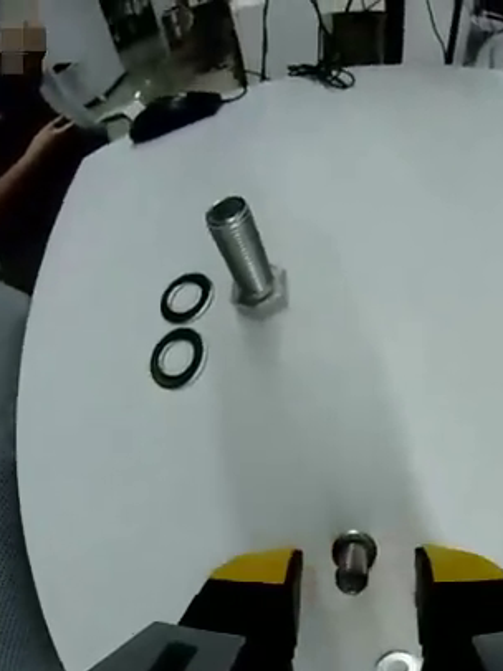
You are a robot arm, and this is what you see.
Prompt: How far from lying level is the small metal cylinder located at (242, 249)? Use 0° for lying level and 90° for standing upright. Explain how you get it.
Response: Ends: lower (265, 299); upper (220, 200)
Axis, upper to lower (right, down, forward): [0.31, 0.47, 0.83]
Up: [-0.28, -0.46, -0.84]
Result: 88 degrees.

